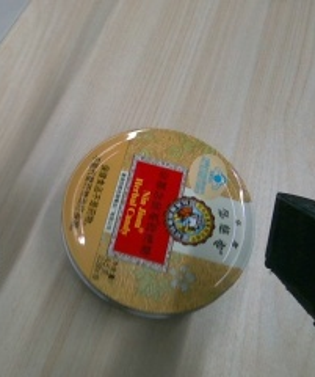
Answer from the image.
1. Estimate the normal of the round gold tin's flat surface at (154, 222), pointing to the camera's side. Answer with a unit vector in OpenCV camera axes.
[0.16, -0.37, -0.91]
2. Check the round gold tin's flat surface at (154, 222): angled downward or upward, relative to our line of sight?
Up
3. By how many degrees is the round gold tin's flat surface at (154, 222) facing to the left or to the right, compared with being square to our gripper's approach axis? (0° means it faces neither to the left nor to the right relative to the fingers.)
Right by 1 degree
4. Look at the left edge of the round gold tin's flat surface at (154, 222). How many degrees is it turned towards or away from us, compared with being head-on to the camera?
Towards by 9 degrees
